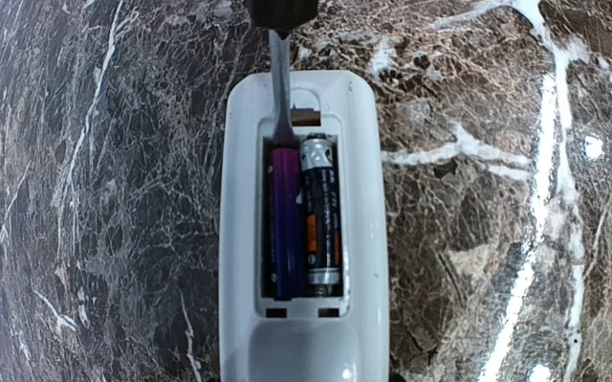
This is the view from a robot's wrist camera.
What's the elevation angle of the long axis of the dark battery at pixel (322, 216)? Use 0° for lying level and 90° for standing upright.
12 deg

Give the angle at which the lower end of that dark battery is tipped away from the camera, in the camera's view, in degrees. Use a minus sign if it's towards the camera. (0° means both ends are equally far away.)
-11

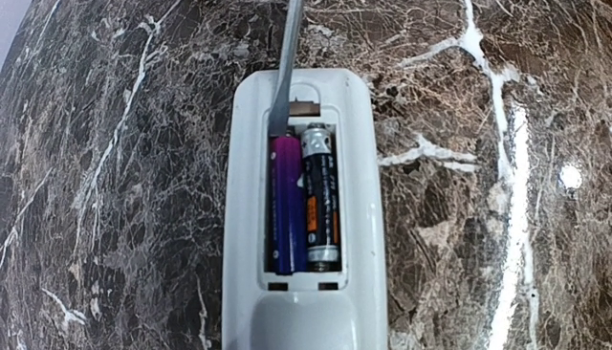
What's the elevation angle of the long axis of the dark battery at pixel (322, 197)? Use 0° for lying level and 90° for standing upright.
8 deg

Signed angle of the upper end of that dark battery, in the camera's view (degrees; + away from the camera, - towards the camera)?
17

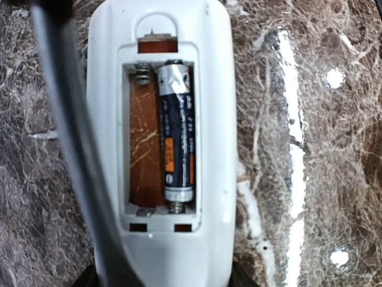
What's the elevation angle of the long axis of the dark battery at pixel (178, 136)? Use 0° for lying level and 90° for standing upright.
4 deg

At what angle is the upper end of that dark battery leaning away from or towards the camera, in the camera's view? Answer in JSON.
{"direction": "none", "degrees": 0}

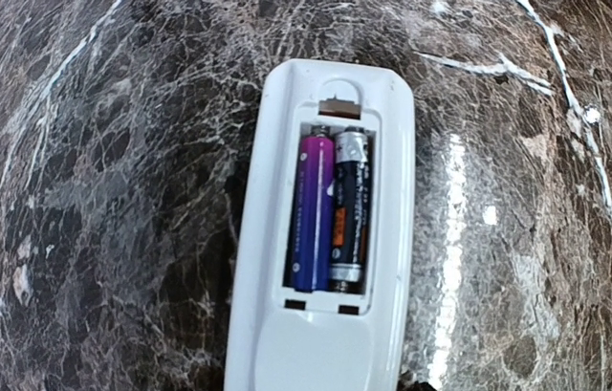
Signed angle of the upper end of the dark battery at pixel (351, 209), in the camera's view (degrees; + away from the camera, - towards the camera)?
14

